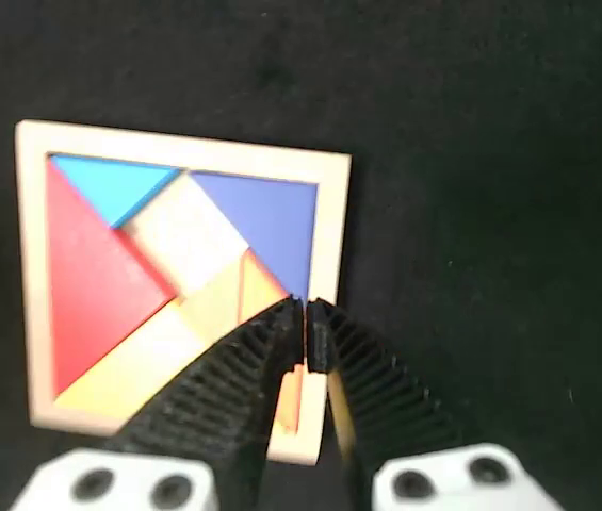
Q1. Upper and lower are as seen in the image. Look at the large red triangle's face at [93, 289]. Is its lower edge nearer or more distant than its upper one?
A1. more distant

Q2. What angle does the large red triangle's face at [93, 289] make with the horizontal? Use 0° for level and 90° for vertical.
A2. 2°

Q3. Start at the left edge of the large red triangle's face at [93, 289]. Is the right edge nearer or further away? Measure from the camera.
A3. nearer

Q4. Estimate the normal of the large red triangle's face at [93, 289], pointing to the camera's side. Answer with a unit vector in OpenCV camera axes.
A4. (-0.13, 0.23, -0.97)

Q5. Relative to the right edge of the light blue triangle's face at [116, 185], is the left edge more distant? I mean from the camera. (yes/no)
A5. yes

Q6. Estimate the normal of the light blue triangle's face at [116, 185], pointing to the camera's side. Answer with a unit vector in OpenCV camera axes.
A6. (-0.09, 0.19, -0.98)

